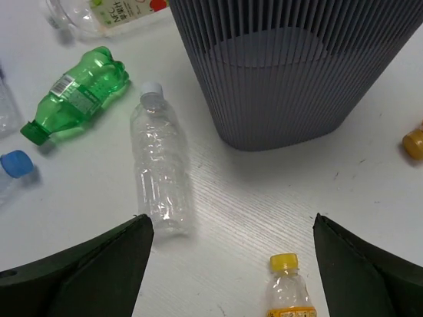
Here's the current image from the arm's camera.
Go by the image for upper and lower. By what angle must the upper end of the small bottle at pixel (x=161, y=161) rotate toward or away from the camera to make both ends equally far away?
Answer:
Turn it 24° toward the camera.
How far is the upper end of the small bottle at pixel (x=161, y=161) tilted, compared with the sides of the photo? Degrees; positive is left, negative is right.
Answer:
9
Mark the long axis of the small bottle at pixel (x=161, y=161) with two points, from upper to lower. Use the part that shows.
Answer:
(x=148, y=82) and (x=174, y=236)
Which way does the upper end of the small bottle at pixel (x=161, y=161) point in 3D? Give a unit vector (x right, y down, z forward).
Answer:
[-0.19, -0.91, 0.37]
